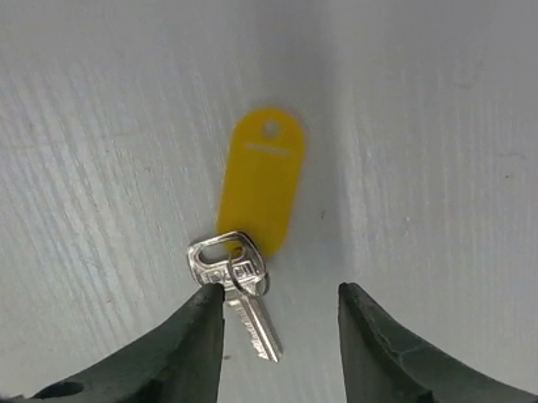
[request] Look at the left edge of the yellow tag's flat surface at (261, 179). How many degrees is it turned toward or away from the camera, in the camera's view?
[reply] toward by 2 deg
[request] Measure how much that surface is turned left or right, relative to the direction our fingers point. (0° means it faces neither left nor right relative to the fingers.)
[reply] right by 5 deg
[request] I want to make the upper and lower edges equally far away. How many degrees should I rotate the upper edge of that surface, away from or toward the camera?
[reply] turn it away from the camera by 14 deg
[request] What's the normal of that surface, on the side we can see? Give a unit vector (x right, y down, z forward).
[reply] x=0.04, y=0.28, z=-0.96
